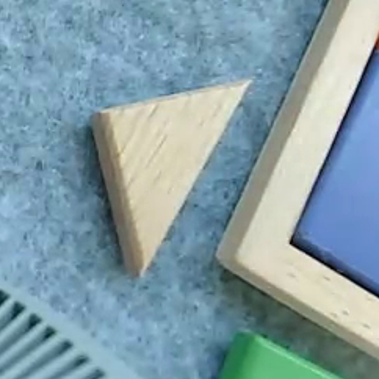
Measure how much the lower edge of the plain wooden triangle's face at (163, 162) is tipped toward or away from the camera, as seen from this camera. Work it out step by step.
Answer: Normal (right, down, forward): x=0.48, y=-0.07, z=-0.88
Result: 6 degrees toward
